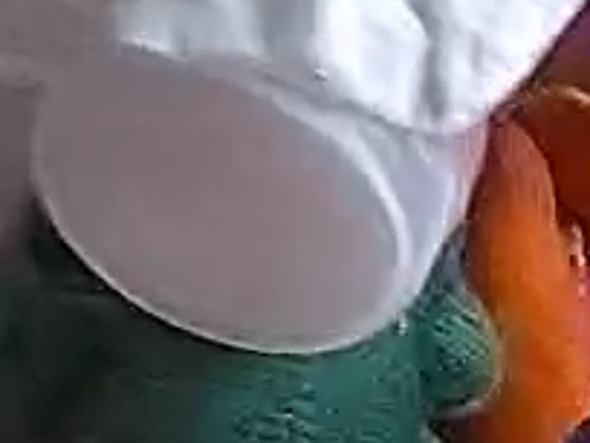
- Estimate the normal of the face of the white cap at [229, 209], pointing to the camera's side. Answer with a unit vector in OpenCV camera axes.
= [-0.27, 0.67, -0.69]
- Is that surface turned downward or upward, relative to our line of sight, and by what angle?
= downward by 44°
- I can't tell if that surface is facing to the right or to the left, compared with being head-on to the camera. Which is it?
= to the left
